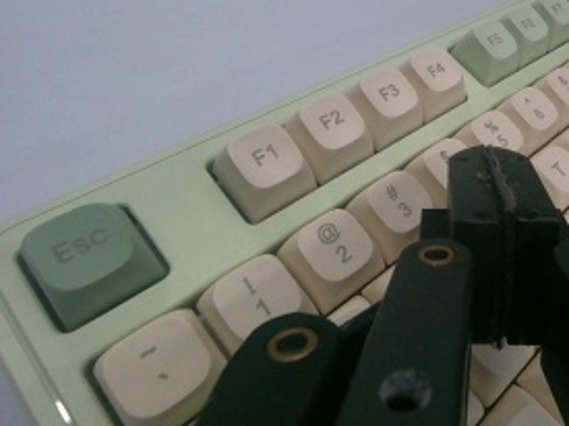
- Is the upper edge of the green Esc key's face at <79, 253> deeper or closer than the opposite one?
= deeper
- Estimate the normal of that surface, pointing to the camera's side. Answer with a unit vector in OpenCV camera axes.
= x=0.09, y=-0.36, z=-0.93
